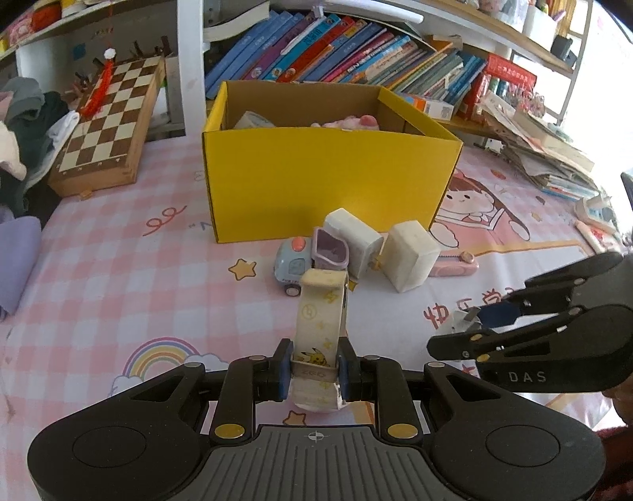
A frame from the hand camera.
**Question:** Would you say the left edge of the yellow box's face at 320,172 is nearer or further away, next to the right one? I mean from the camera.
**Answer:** nearer

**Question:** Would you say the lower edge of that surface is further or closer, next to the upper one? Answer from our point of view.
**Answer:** further

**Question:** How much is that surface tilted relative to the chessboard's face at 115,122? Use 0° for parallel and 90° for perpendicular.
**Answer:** 65°

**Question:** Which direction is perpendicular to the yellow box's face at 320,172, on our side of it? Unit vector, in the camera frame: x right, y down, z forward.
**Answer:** (0.20, 0.70, -0.68)

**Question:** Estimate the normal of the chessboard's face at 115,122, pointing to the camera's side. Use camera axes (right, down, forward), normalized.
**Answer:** (0.18, -0.34, -0.92)

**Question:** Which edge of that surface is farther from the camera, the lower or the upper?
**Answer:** the upper edge

